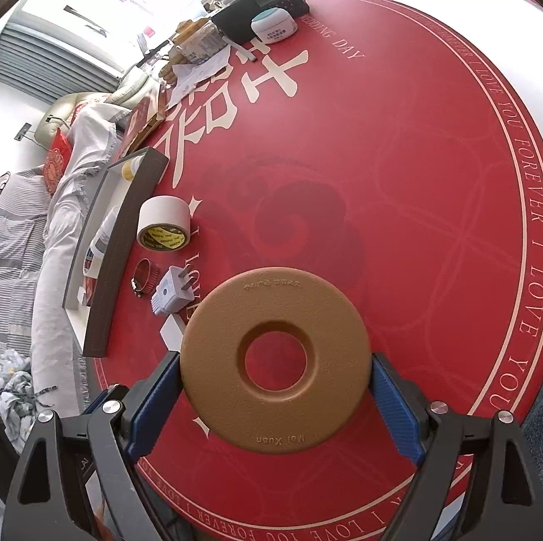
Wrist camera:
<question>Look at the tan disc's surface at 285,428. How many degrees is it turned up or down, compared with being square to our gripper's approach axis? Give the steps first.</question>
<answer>Normal (right, down, forward): [-0.01, -0.37, -0.93]
Fingers: [0.02, -0.20, 0.98]
Result: 34° up.</answer>
